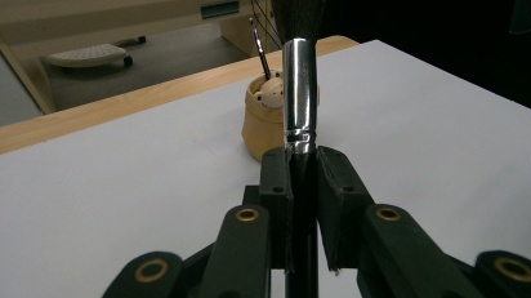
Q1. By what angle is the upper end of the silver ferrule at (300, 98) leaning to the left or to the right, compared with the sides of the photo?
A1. 1° left

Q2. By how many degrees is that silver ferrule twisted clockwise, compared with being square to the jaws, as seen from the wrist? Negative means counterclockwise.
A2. -1

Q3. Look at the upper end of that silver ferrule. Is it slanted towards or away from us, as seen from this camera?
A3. Away

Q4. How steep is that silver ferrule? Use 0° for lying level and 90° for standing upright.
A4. 39°

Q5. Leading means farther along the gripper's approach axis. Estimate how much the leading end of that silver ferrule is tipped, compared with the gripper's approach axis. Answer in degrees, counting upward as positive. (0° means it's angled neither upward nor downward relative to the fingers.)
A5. 64

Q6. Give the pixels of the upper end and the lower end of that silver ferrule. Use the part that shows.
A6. (298, 39) and (301, 152)

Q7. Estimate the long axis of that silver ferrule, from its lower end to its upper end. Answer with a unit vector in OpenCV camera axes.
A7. x=0.00, y=-0.99, z=0.14

